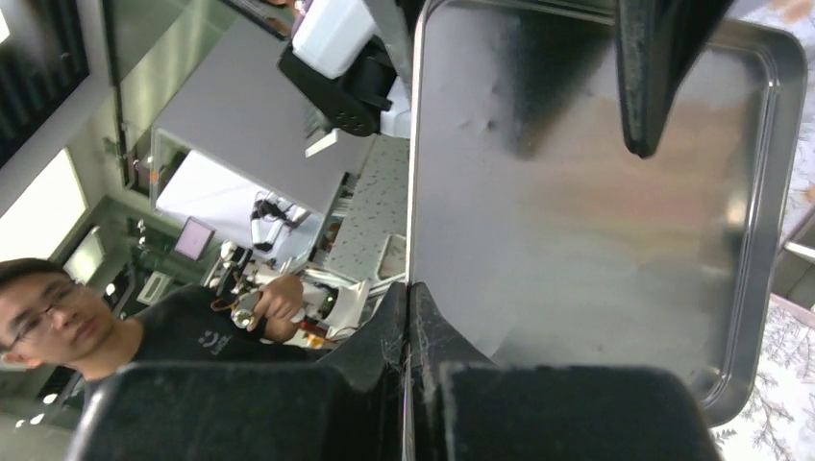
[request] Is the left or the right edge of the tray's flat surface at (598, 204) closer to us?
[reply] Left
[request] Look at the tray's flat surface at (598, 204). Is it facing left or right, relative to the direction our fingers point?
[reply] Right
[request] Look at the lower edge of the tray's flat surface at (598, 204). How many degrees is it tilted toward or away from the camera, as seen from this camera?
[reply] Away by 4°
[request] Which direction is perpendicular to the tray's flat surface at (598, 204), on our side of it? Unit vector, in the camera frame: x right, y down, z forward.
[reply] [0.21, 0.11, -0.97]
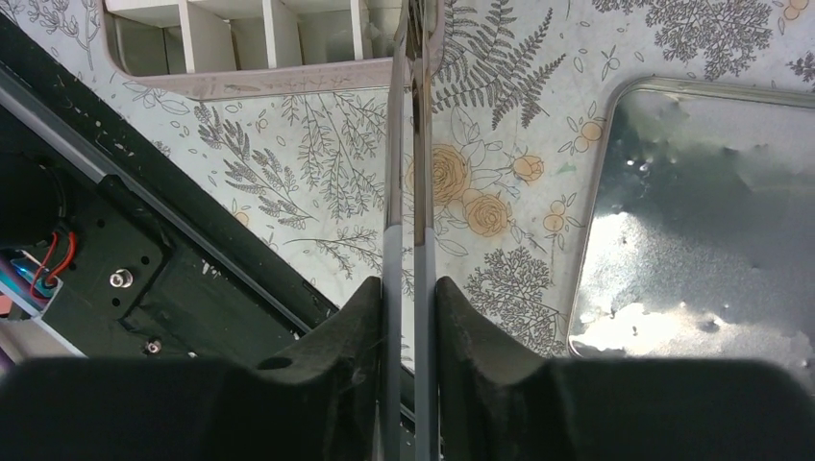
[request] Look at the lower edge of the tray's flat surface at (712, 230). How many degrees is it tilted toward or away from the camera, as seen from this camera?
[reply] Away by 9°
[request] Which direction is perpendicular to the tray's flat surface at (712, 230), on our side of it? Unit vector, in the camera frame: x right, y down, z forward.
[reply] [-0.10, 0.13, -0.99]
